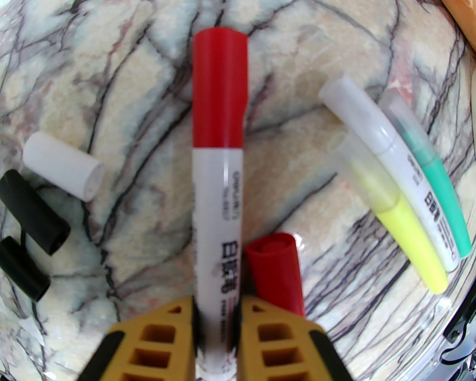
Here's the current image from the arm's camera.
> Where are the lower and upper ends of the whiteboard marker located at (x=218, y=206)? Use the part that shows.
(x=215, y=380) and (x=220, y=27)
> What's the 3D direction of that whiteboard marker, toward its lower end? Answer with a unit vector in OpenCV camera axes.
(-0.02, 0.99, 0.14)
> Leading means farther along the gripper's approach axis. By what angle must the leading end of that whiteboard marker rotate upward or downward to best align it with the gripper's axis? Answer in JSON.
{"turn": "down", "degrees": 69}
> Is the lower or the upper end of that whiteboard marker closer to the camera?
upper
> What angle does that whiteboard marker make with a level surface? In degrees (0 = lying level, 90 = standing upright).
2°
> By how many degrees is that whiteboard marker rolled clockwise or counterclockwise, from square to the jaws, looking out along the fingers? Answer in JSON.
{"direction": "none", "degrees": 0}
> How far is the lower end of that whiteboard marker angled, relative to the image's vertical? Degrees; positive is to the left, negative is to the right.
1
